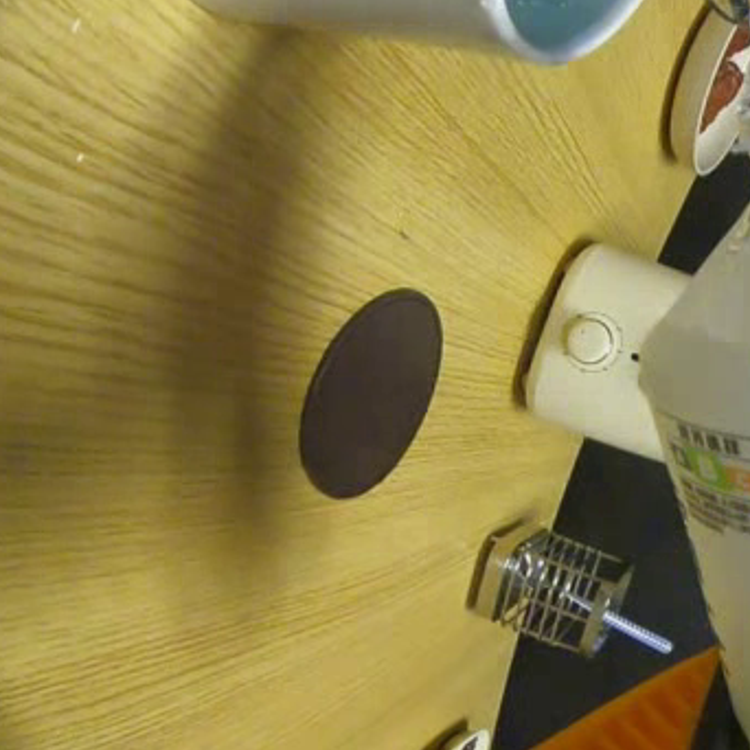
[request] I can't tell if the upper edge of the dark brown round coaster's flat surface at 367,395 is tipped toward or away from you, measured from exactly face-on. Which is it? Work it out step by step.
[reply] Normal (right, down, forward): [0.79, 0.33, -0.51]
Result: toward me
